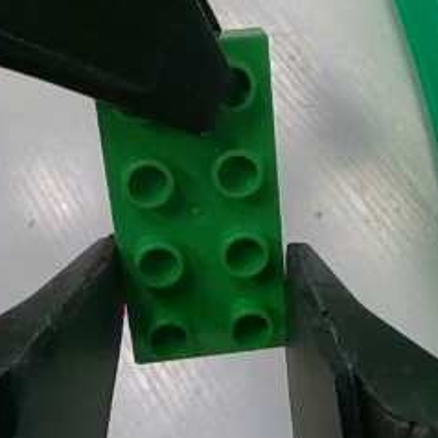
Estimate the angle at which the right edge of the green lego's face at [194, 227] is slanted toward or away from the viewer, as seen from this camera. 0 degrees
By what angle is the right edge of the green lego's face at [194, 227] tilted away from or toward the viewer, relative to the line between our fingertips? 3 degrees away
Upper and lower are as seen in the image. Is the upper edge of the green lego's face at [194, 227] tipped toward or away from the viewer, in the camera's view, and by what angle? 23 degrees toward
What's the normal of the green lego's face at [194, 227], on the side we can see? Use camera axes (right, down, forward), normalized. x=0.03, y=0.38, z=-0.92
